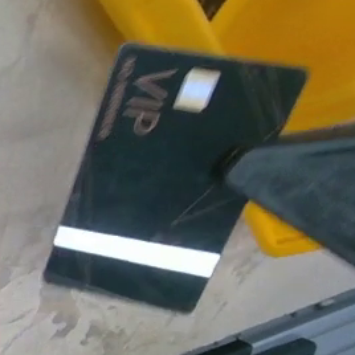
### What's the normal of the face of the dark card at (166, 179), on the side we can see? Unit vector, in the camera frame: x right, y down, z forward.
x=0.25, y=0.25, z=-0.93

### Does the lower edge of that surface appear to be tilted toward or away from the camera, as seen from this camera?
Away from the camera

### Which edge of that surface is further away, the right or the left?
The right edge

